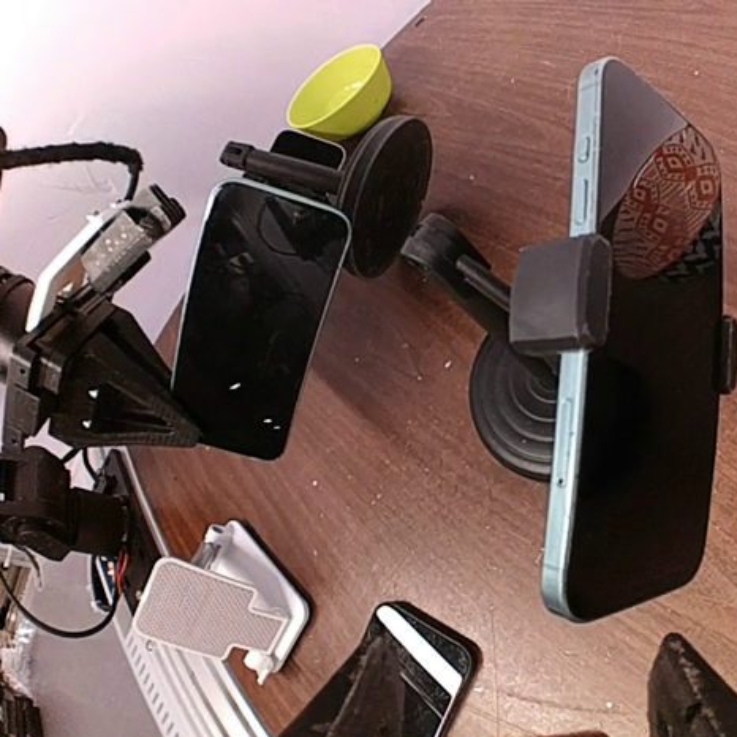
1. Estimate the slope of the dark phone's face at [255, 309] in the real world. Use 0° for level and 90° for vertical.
65 degrees.
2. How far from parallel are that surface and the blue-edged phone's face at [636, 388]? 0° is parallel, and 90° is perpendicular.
35 degrees.
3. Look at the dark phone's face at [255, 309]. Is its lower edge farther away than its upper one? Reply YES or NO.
YES
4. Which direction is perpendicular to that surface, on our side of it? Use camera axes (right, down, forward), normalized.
x=0.08, y=0.46, z=-0.89
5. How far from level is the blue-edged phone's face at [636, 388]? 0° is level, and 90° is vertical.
69 degrees.
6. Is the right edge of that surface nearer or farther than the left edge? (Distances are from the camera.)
Farther.
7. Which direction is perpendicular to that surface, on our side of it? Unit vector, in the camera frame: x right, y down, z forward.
x=0.47, y=-0.01, z=-0.88
